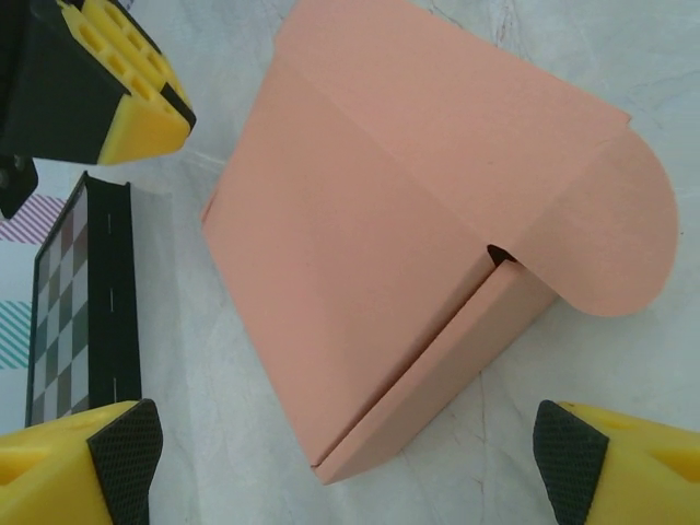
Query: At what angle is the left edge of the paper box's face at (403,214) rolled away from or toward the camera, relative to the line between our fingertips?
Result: 46 deg away from the camera
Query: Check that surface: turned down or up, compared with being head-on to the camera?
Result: up
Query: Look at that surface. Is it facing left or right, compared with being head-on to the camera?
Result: left
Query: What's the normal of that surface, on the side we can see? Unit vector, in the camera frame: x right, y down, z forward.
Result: x=-0.71, y=-0.07, z=-0.70
